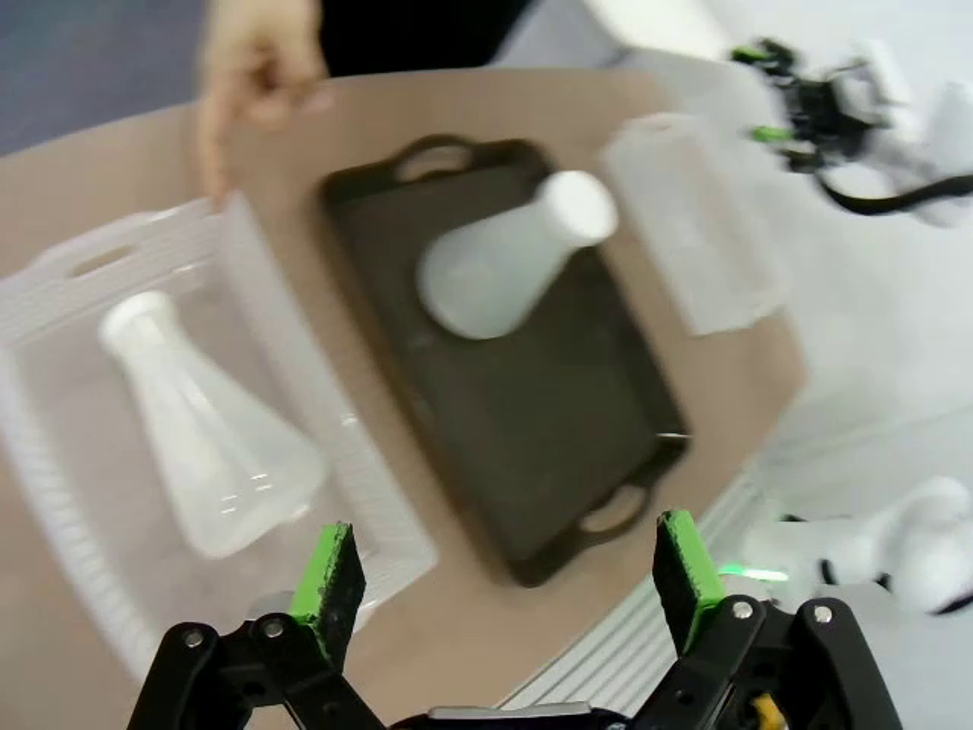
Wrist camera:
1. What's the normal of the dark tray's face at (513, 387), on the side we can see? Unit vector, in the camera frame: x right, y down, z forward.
x=0.52, y=-0.25, z=-0.82
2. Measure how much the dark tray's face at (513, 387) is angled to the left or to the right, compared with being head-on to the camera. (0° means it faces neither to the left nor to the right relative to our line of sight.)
right by 35°
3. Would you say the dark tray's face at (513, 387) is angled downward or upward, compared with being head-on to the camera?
up
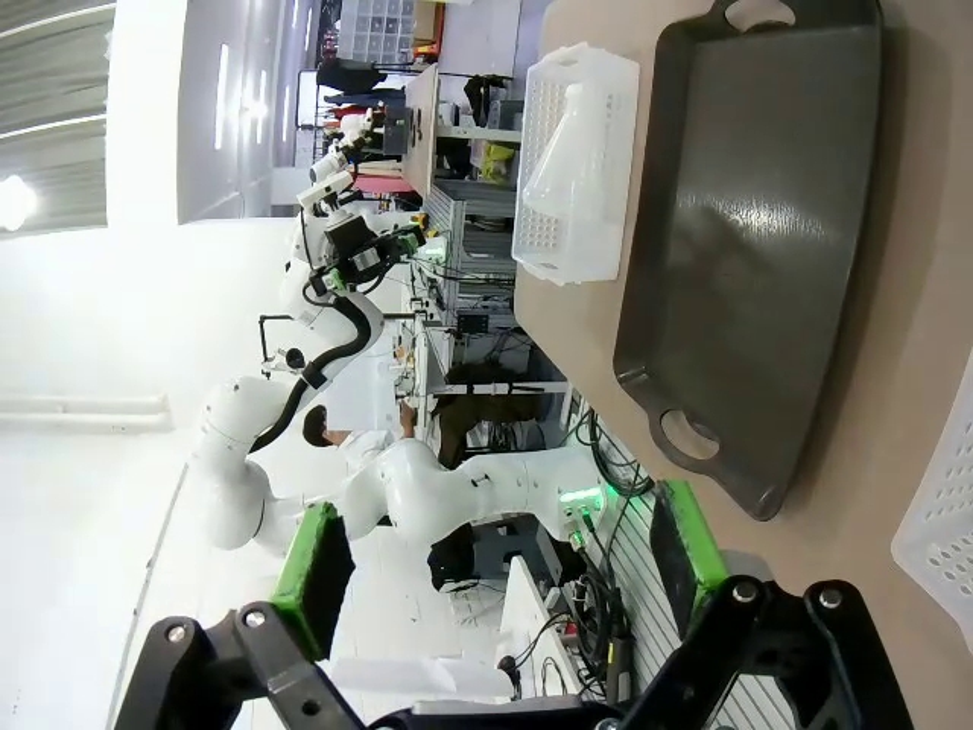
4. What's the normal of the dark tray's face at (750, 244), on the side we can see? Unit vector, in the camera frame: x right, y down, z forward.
x=-0.97, y=0.02, z=-0.25
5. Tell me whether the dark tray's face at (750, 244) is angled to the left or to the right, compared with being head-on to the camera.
left
